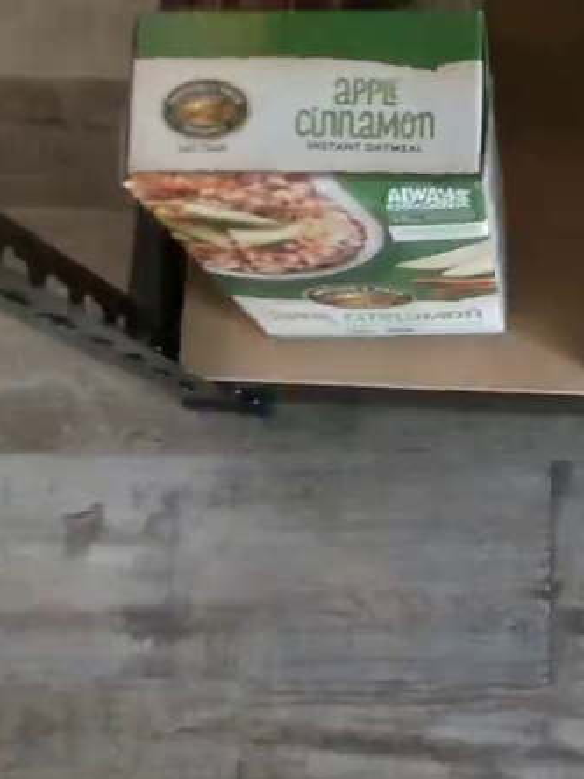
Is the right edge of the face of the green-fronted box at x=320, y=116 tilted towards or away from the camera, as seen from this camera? towards the camera
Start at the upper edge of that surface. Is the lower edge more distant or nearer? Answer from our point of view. nearer
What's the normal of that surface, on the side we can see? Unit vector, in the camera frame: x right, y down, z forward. (-0.22, -0.20, -0.95)
